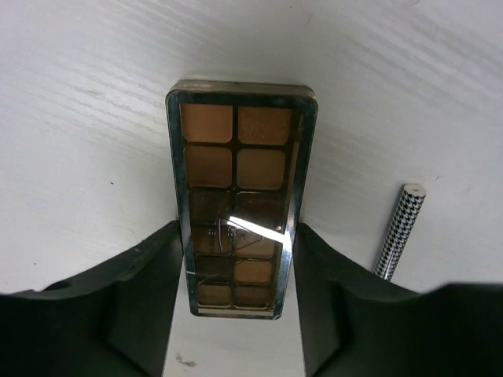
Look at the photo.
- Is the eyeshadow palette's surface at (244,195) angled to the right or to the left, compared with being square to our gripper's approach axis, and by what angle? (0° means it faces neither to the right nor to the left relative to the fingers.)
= 1 deg left
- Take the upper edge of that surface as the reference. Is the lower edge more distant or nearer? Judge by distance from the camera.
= more distant
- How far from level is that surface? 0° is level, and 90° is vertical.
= 2 deg
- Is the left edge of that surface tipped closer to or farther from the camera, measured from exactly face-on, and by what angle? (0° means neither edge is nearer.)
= 2 deg farther
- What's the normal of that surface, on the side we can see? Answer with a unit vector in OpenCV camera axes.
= [-0.01, 0.54, -0.84]
